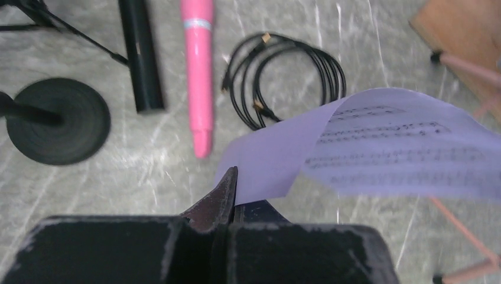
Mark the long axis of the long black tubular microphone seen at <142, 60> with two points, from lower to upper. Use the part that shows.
<152, 112> and <130, 0>
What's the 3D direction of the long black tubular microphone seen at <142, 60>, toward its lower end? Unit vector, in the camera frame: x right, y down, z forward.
(0.18, 0.98, 0.03)
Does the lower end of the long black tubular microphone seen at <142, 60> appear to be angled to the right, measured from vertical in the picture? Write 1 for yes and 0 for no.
1
